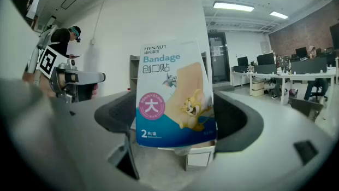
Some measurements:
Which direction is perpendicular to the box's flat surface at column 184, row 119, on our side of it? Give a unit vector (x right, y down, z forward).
x=-0.09, y=0.04, z=-0.99
